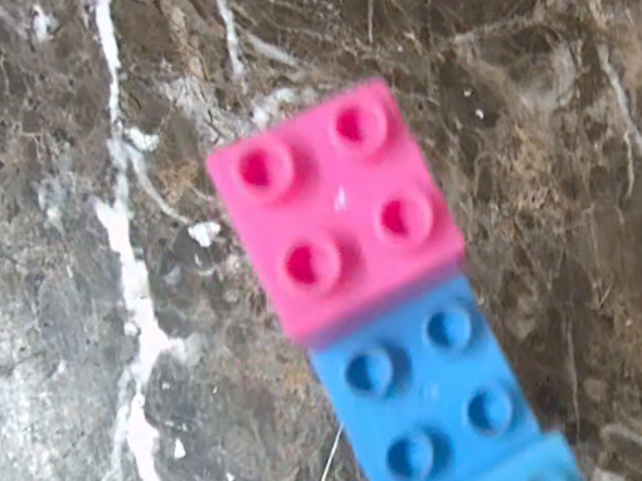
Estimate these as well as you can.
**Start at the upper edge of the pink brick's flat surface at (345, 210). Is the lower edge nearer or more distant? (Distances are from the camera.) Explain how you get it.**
Normal (right, down, forward): [-0.11, -0.17, -0.98]
Result: nearer

